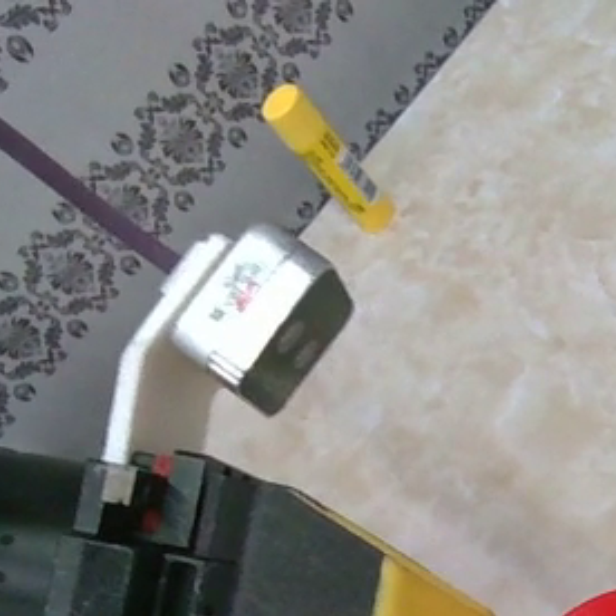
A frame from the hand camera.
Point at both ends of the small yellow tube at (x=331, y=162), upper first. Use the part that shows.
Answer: (x=271, y=93) and (x=387, y=226)
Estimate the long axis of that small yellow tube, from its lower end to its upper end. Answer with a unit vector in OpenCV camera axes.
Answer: x=-0.60, y=-0.53, z=-0.59
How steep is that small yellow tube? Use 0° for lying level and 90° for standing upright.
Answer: 89 degrees.
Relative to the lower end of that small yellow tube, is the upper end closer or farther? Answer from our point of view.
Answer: Closer.
